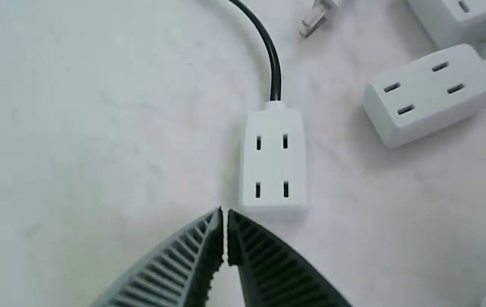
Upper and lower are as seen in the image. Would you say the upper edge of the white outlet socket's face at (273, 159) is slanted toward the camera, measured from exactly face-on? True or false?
False.
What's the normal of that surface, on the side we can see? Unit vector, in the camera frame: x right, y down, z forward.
(-0.20, -0.39, -0.90)
